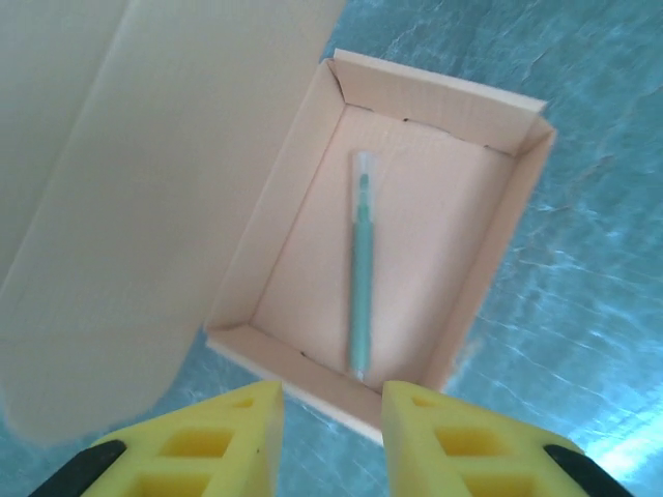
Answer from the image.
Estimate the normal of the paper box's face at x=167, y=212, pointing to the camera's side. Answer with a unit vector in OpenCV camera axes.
x=0.89, y=0.33, z=-0.31
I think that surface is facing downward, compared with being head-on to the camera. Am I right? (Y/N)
Y
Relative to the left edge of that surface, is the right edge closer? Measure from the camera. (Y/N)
N
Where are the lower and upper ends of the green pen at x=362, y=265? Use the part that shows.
x=358, y=380 and x=366, y=151
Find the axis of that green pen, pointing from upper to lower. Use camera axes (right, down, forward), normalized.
x=-0.04, y=0.99, z=-0.12
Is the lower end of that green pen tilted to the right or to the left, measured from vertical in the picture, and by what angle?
left by 2 deg
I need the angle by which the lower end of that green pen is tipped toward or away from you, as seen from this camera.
toward by 5 deg
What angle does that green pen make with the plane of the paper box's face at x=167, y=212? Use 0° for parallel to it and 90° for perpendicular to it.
19 deg
